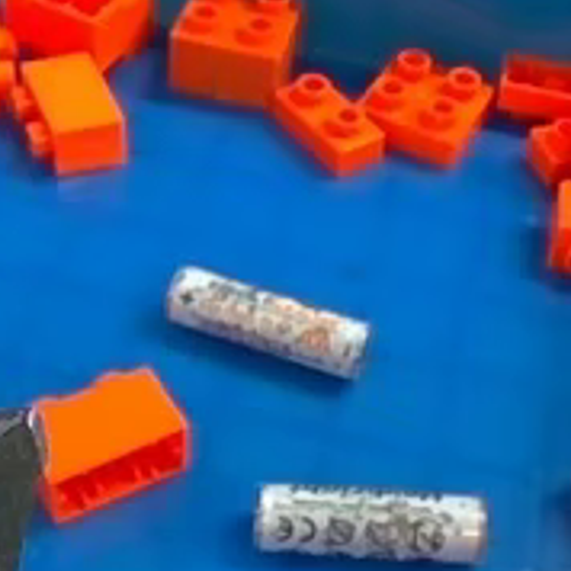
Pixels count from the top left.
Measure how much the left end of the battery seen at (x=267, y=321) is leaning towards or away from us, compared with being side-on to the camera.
13° away
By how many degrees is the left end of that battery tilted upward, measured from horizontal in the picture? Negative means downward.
19
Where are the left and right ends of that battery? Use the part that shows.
(x=168, y=288) and (x=365, y=355)
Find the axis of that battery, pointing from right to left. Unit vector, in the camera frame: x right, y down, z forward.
x=-0.93, y=-0.31, z=0.22
